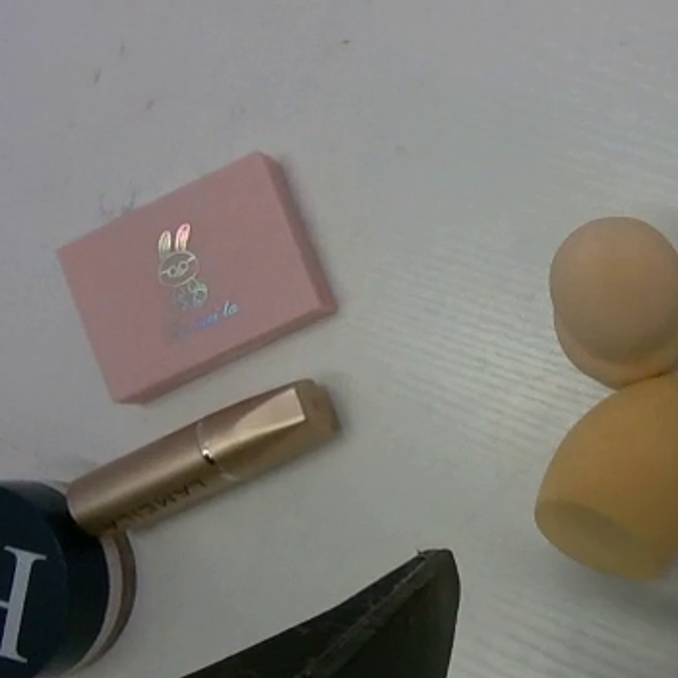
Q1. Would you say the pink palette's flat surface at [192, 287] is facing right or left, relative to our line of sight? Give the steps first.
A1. Normal (right, down, forward): [-0.45, -0.13, -0.88]
Result: Left.

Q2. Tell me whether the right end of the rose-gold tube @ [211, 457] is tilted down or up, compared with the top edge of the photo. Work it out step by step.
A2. Ends: right [332, 403]; left [74, 519]
Result: Up.

